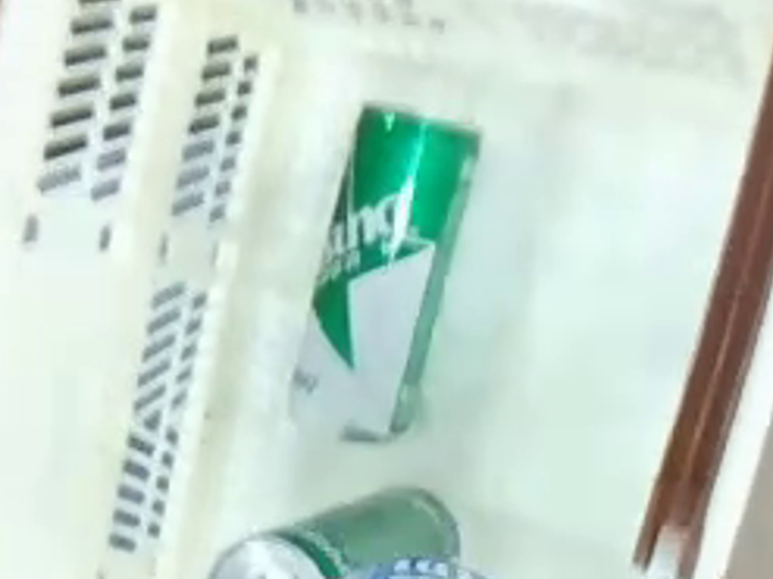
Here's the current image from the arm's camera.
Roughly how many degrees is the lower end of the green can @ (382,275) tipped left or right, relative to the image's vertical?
left by 14 degrees
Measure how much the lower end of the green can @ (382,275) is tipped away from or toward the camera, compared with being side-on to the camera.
away from the camera by 4 degrees
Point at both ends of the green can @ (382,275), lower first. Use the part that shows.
(342,435) and (423,115)
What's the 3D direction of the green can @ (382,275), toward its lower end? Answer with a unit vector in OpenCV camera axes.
x=-0.24, y=0.97, z=0.08
